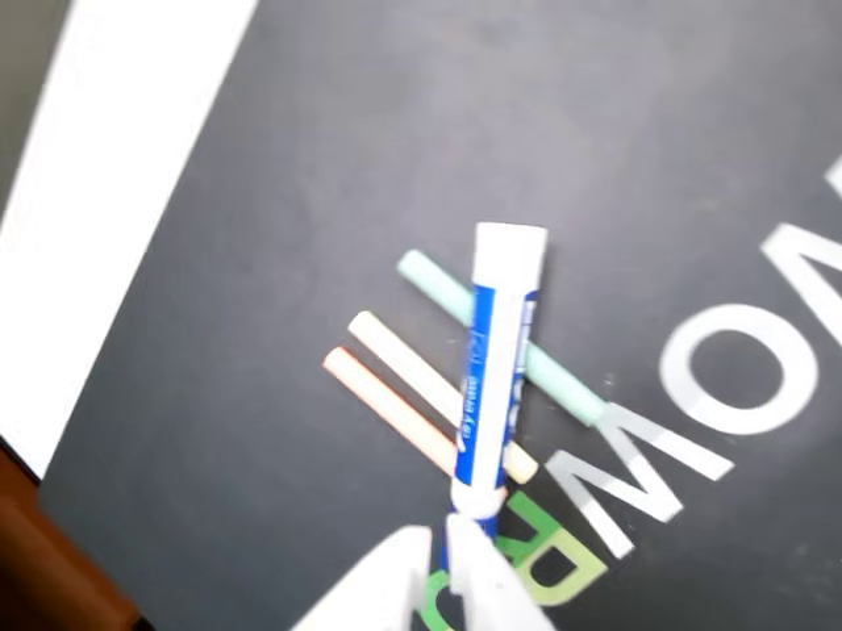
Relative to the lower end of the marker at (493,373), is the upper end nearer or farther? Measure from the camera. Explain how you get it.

Ends: upper (512,224); lower (472,533)
Axis, lower to upper (right, down, forward): (0.08, -0.97, -0.24)
Result: nearer

